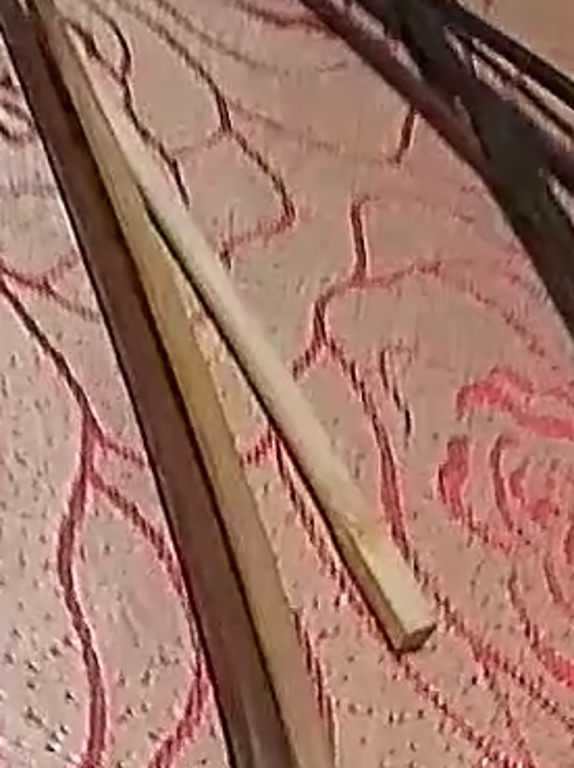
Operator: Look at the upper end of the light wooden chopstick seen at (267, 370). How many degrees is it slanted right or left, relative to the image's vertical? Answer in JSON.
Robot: {"direction": "left", "degrees": 31}
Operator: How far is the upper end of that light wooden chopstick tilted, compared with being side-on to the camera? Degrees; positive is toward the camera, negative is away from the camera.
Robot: -36
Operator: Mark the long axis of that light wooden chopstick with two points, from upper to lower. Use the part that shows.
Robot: (96, 102) and (418, 647)
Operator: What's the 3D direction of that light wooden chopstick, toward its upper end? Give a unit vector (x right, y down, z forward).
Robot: (-0.45, -0.71, 0.54)
